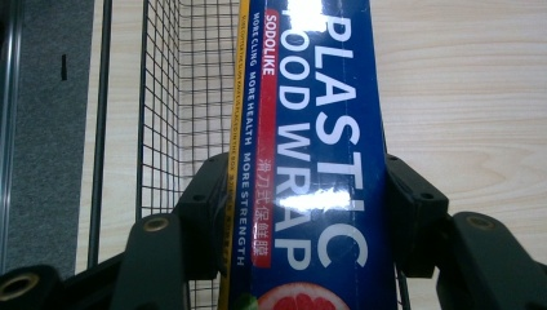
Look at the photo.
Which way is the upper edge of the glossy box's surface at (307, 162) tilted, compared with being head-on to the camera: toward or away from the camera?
away
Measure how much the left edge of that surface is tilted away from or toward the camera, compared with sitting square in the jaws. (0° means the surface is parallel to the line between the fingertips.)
toward by 6 deg
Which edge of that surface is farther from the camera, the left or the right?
right
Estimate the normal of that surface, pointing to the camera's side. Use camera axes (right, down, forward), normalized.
x=0.11, y=-0.30, z=-0.95
